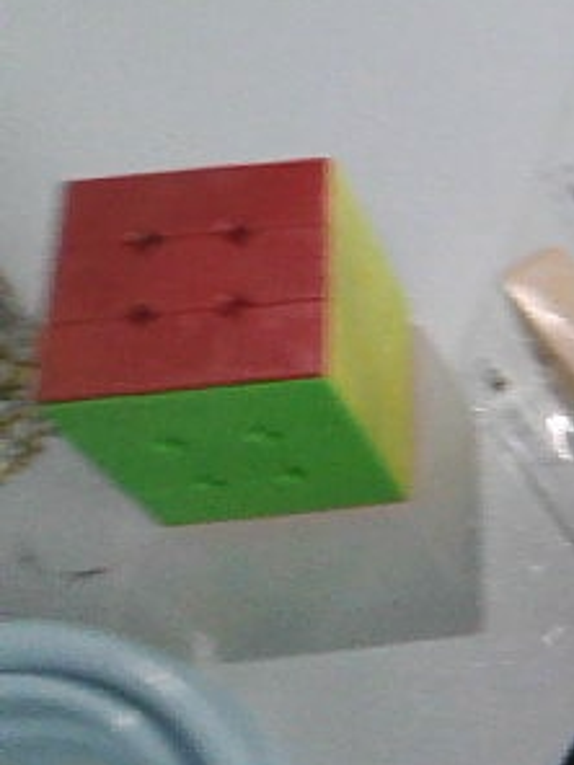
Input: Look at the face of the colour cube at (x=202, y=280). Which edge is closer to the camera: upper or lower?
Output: lower
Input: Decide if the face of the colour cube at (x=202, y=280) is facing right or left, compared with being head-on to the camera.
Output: left
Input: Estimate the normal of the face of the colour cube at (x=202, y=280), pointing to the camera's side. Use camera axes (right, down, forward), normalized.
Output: x=-0.31, y=-0.52, z=-0.79
